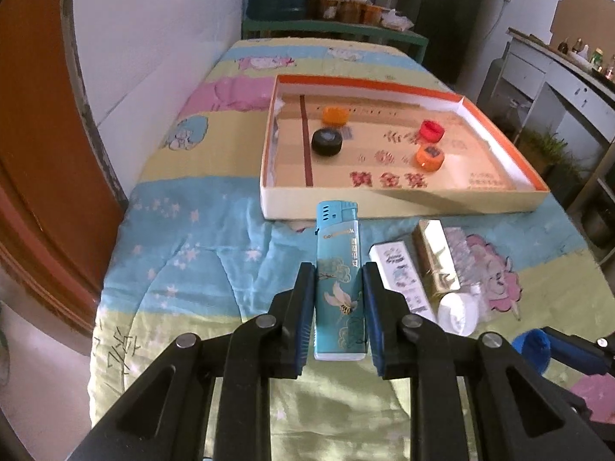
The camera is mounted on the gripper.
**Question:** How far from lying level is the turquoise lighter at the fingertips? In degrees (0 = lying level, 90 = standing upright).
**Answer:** 8 degrees

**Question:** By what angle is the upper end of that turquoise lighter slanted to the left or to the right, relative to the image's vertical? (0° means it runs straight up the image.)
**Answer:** to the left by 1 degree

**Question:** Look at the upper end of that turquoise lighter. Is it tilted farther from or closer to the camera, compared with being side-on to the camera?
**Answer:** farther from the camera

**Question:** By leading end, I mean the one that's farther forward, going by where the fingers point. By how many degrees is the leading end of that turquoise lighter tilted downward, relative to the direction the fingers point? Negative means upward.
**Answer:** -39

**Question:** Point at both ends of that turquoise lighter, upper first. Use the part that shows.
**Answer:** (x=337, y=200) and (x=341, y=361)

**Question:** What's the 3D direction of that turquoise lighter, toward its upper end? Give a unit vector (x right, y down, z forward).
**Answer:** (0.04, -0.87, 0.49)

